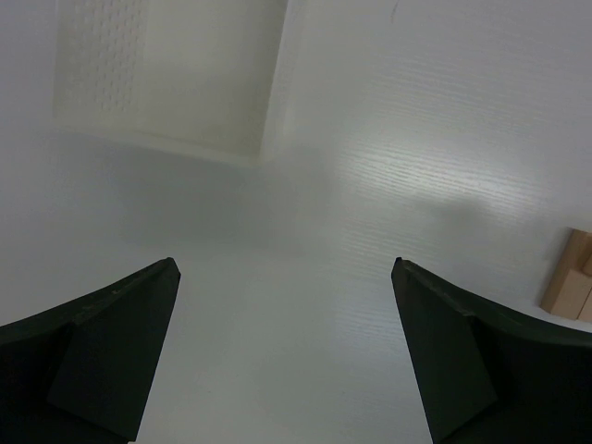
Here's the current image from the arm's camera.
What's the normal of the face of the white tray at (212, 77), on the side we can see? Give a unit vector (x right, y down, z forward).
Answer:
x=-0.02, y=0.21, z=-0.98
